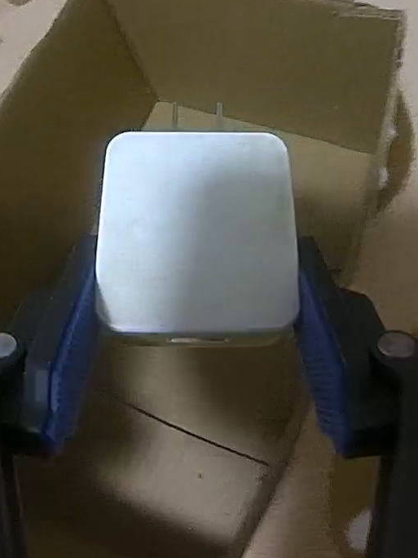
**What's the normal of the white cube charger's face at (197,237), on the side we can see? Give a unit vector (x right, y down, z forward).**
(0.02, -0.15, -0.99)

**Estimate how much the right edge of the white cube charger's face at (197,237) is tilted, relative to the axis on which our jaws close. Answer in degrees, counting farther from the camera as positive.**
-1

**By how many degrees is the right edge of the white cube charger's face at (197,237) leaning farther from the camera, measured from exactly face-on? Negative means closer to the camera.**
0

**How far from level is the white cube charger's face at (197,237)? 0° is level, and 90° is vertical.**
14 degrees

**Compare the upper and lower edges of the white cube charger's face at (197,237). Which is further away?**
upper

